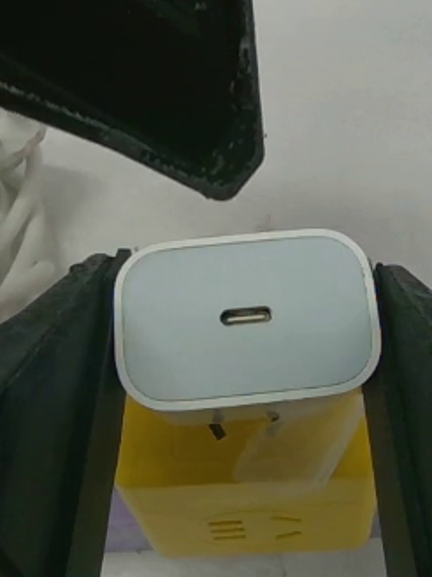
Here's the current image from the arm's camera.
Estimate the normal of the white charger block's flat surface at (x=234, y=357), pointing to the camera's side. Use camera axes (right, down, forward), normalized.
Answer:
(-0.04, -0.24, -0.97)
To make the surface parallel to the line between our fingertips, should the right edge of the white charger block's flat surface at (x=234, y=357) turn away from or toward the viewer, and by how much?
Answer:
turn it 1° toward the viewer
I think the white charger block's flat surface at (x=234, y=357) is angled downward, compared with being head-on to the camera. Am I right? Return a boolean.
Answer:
false
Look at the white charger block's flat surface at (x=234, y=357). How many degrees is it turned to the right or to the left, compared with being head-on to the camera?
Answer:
1° left
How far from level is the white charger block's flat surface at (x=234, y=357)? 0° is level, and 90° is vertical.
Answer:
17°
